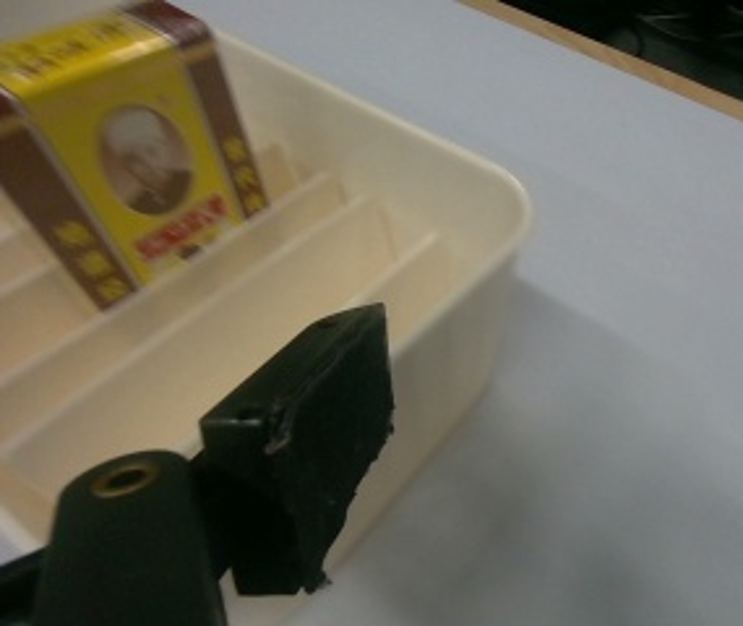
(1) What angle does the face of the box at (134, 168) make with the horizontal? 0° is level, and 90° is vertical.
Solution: 88 deg
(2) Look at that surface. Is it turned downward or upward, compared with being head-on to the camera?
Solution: down
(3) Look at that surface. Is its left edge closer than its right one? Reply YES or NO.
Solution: YES
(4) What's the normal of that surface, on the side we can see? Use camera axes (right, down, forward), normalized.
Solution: [0.72, 0.51, -0.48]
